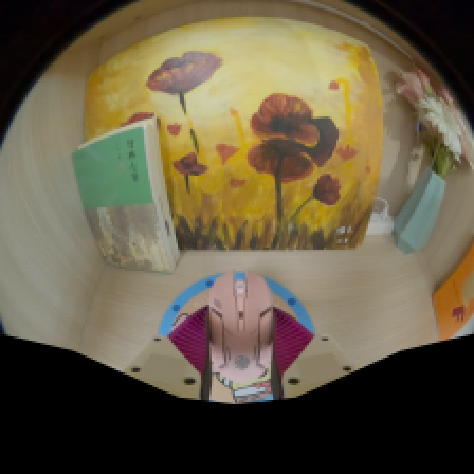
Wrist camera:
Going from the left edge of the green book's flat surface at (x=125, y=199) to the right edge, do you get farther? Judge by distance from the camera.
no

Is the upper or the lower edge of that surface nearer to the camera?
the upper edge

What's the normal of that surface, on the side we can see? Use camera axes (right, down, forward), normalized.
(-0.08, 0.54, -0.84)

